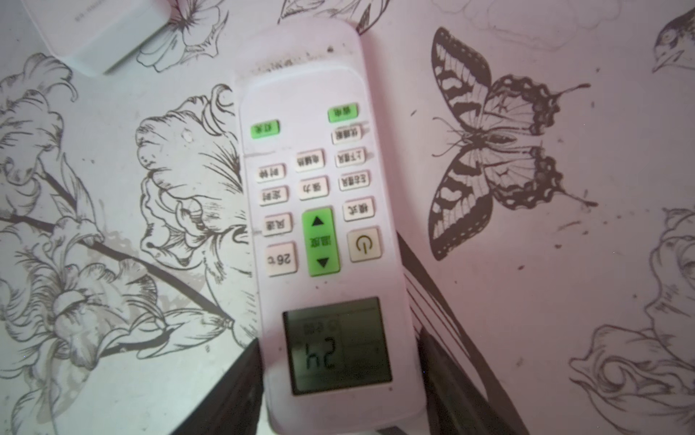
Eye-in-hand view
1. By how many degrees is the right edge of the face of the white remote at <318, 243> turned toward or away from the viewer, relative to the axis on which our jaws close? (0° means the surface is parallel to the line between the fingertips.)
Toward by 6°
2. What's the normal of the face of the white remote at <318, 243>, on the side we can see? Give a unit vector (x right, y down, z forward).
[-0.06, -0.10, -0.99]
